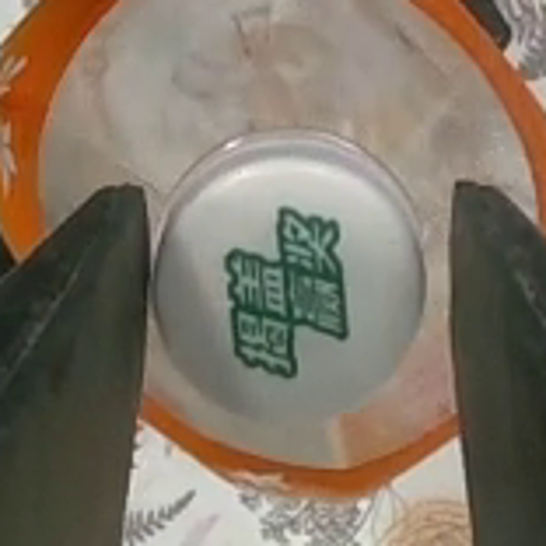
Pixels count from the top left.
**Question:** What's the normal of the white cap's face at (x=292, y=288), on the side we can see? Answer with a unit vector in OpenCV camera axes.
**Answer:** (-0.06, 0.37, -0.93)

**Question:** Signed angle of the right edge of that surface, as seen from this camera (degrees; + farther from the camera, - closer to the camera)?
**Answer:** -3

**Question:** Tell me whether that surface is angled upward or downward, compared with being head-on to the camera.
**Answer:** down

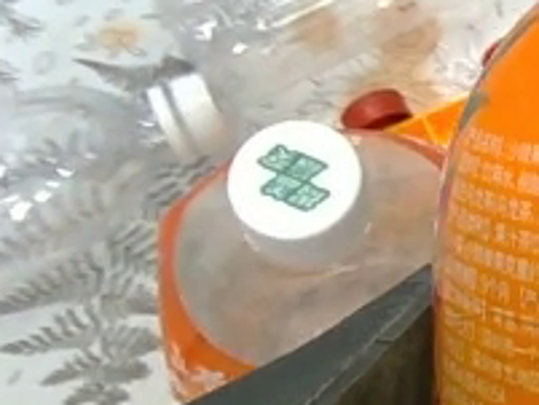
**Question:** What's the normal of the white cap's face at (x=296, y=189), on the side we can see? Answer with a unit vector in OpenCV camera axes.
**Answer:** (-0.18, -0.35, -0.92)

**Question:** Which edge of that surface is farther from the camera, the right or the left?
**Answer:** left

